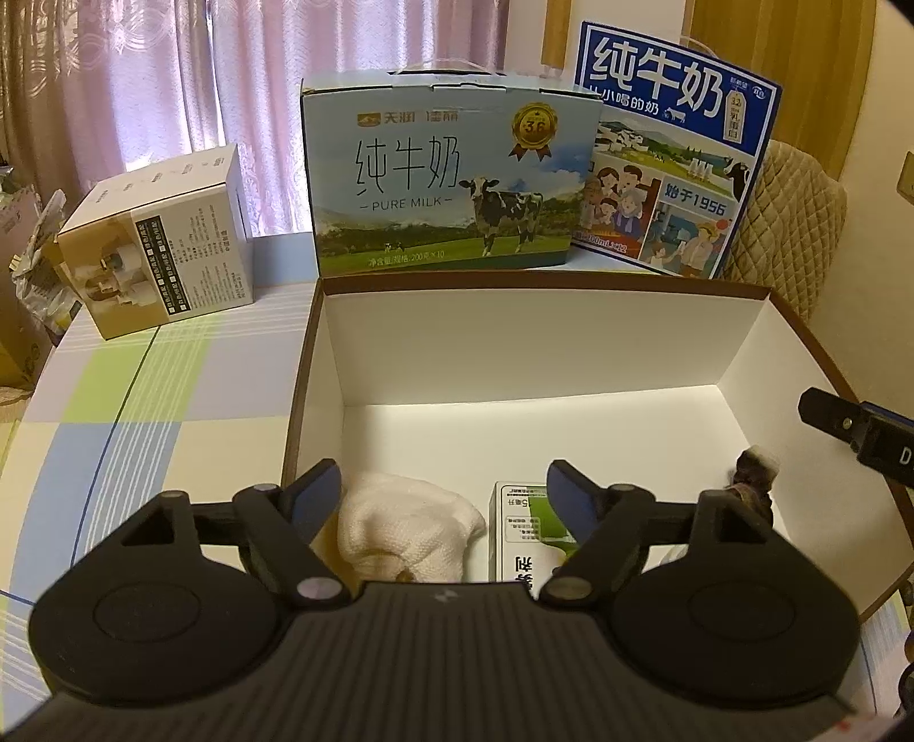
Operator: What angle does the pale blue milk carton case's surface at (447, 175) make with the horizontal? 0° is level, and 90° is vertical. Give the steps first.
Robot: Normal (right, down, forward): [0.31, 0.71, -0.64]
Up: [0.07, -0.69, -0.72]
Result: 90 degrees
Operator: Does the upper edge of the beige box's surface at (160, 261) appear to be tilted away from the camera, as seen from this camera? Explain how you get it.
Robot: Normal (right, down, forward): [0.37, 0.70, -0.61]
Result: no
